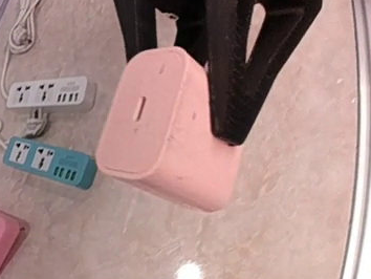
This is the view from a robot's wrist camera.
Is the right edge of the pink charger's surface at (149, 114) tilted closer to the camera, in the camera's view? yes
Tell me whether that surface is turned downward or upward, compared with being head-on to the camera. upward
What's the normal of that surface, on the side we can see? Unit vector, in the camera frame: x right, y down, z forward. x=-0.47, y=-0.26, z=-0.84
